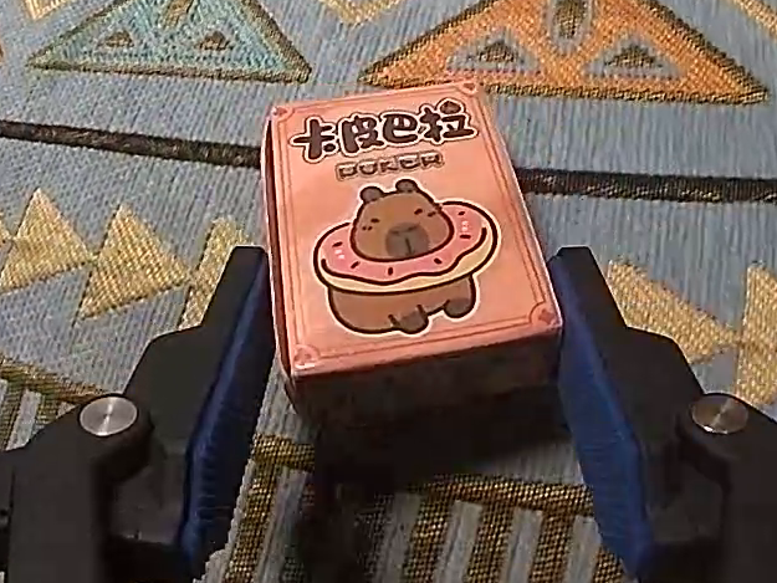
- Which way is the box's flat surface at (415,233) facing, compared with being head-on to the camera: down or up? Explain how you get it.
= Normal (right, down, forward): [-0.12, -0.48, -0.87]
Result: Up.
